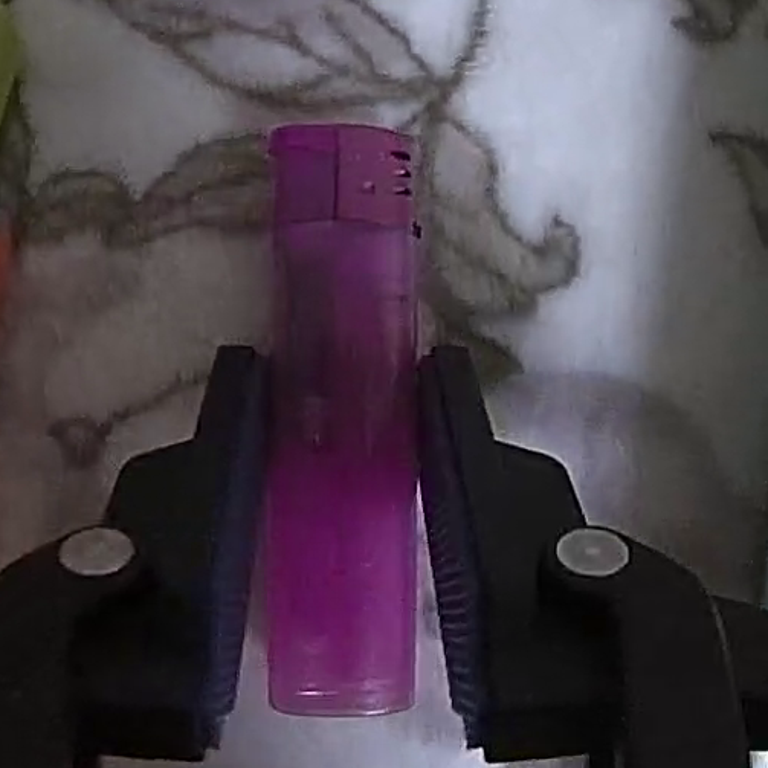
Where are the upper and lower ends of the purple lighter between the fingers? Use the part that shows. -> 354,125 and 327,716
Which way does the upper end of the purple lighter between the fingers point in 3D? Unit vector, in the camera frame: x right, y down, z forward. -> (0.04, -1.00, -0.01)
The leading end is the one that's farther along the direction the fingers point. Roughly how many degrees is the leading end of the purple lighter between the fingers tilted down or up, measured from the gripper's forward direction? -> up by 60°
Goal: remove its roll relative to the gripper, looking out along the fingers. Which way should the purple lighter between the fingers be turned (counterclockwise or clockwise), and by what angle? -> turn it counterclockwise by 3°
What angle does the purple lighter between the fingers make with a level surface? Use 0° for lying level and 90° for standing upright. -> 2°
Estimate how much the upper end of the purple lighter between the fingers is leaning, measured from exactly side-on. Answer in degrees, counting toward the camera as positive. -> 4
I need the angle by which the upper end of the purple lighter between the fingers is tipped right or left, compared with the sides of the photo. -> right by 3°
